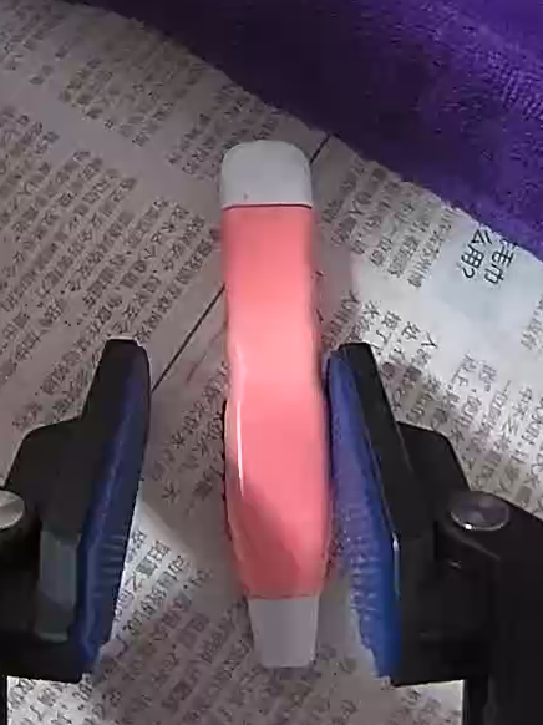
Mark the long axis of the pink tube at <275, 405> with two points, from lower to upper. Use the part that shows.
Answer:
<284, 666> and <264, 142>
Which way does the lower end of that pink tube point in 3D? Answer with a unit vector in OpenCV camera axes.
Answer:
x=0.04, y=0.98, z=-0.21
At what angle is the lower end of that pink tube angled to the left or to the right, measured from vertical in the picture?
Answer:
Right by 2°.
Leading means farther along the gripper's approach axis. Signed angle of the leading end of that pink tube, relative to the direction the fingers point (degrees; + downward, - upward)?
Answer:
-49
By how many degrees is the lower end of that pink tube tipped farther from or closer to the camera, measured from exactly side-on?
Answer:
Closer by 10°.
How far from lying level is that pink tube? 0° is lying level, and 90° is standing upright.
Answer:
5°.
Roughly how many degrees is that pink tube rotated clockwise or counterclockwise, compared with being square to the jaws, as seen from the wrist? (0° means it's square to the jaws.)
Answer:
CCW by 2°.
